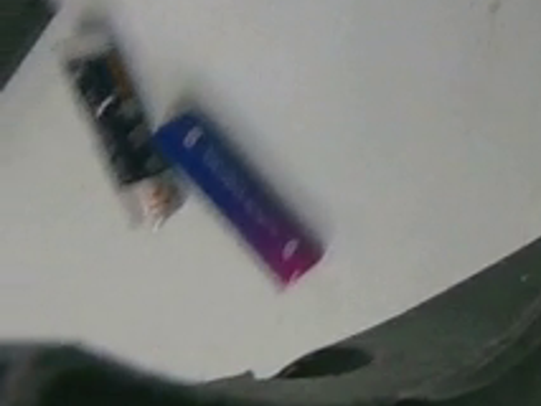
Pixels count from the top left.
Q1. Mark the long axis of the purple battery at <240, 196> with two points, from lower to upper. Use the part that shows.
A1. <306, 272> and <172, 117>

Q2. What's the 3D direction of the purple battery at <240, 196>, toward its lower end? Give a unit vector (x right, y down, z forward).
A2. [0.61, 0.79, -0.09]

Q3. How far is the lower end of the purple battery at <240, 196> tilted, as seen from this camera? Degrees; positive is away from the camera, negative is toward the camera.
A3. -6

